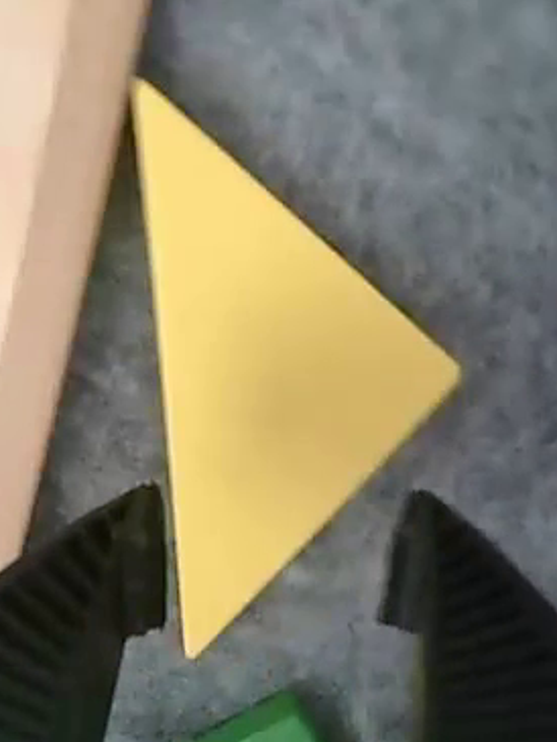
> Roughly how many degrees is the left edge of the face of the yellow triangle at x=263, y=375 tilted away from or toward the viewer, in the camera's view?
8° toward
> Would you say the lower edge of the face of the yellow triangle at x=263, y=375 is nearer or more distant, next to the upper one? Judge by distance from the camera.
more distant
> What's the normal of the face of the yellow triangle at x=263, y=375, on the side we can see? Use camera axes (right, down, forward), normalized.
[0.15, 0.23, -0.96]
